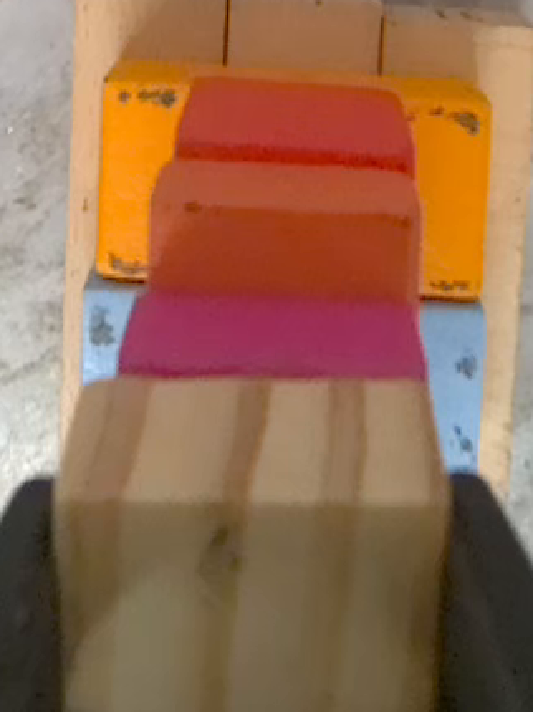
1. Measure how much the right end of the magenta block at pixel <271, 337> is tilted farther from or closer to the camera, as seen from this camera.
0 degrees.
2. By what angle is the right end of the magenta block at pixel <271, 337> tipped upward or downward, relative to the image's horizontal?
2 degrees down.
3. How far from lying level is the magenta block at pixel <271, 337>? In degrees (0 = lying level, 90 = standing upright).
1 degree.
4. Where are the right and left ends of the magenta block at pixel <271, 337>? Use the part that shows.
<424, 342> and <119, 332>
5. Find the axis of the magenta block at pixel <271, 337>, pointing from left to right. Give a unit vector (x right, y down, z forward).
x=1.00, y=0.03, z=0.00
